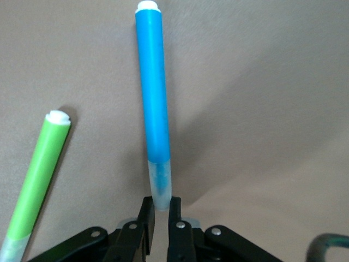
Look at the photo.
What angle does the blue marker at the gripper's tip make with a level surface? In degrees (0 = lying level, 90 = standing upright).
0 deg
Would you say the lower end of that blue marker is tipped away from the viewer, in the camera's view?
yes
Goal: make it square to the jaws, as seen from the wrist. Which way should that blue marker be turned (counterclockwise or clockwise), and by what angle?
turn it 3 deg CW
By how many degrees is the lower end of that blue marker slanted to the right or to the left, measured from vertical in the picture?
5 deg right
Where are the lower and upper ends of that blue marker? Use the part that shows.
column 163, row 210 and column 146, row 0
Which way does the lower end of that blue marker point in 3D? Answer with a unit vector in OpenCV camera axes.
x=0.06, y=0.97, z=0.22
